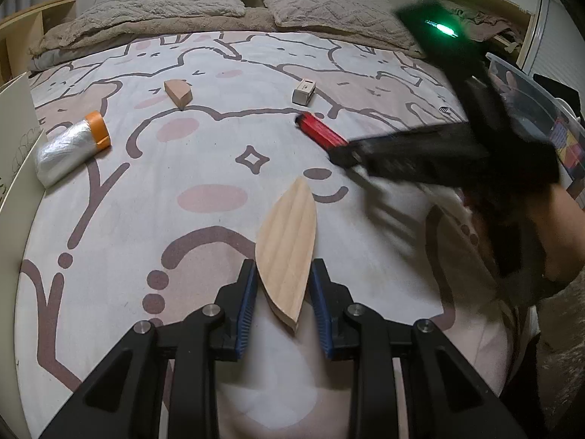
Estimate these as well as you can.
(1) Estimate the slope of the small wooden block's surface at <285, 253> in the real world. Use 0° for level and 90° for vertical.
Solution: 4 deg.
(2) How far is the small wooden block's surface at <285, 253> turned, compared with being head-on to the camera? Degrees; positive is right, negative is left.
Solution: 4
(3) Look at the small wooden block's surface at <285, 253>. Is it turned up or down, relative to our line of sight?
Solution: Up.
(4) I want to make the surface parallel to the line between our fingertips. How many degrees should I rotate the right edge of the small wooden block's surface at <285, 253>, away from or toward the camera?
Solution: Turn it 2 deg toward the camera.
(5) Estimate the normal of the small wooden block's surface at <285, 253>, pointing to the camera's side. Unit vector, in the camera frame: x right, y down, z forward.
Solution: (0.09, -0.61, -0.79)
